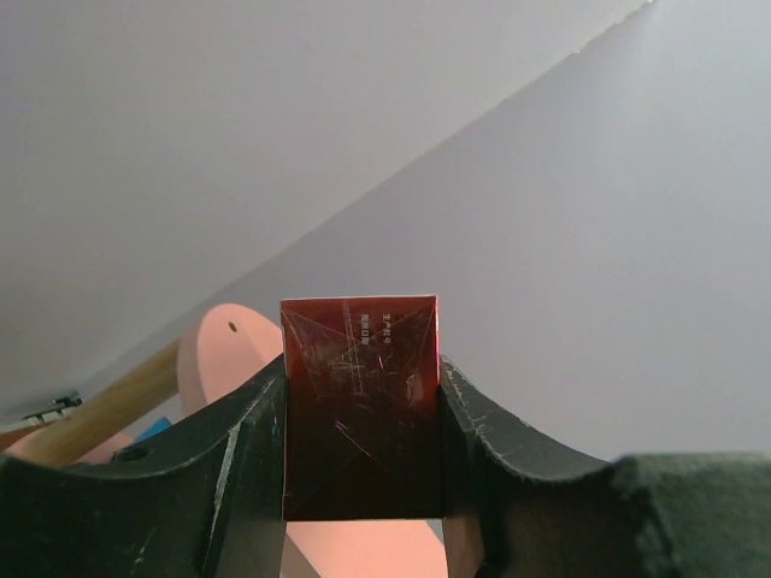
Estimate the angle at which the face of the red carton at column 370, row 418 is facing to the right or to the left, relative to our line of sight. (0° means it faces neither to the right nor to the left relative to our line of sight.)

5° left

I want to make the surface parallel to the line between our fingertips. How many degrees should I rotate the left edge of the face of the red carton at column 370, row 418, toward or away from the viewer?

turn it 3° toward the viewer

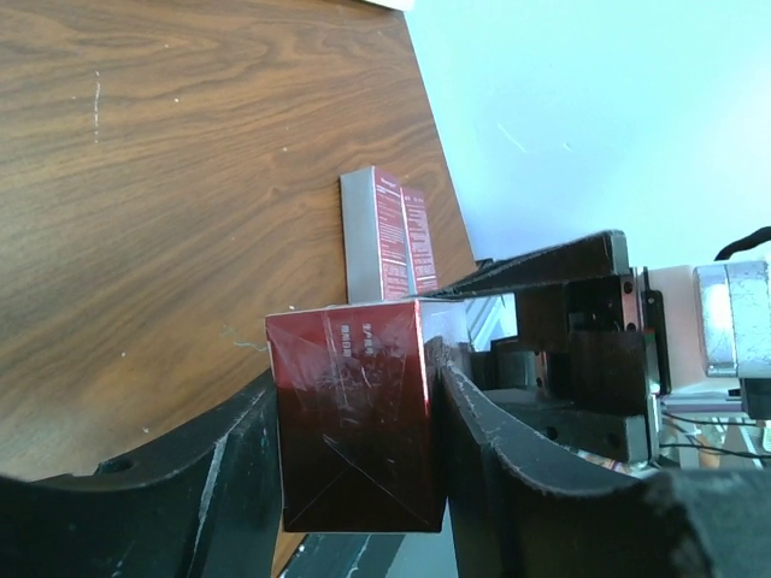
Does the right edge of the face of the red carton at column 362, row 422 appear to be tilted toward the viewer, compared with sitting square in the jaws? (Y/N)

Y

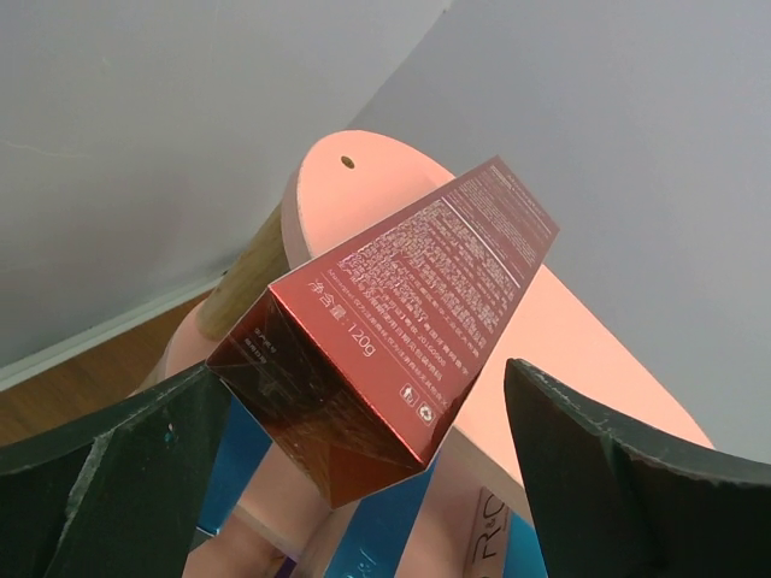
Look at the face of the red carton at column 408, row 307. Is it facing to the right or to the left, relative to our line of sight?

right

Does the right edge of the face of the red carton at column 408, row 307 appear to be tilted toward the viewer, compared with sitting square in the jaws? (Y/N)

N

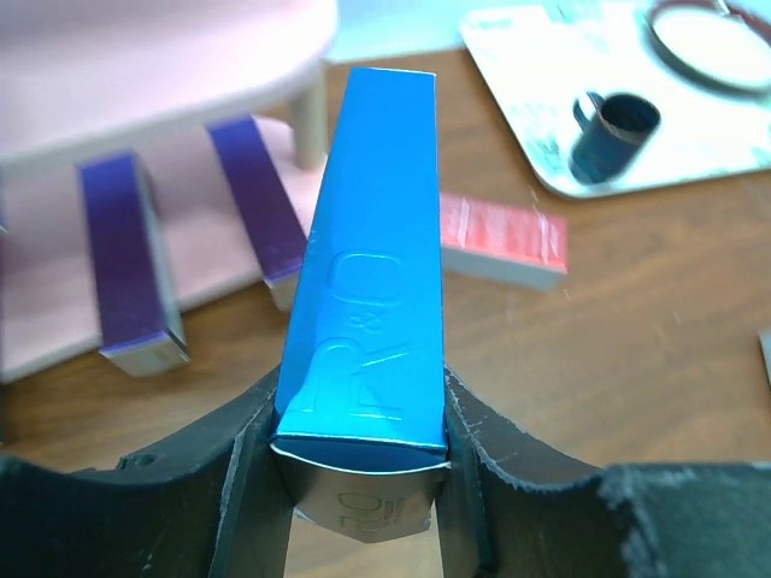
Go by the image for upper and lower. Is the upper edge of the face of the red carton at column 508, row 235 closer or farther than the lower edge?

farther

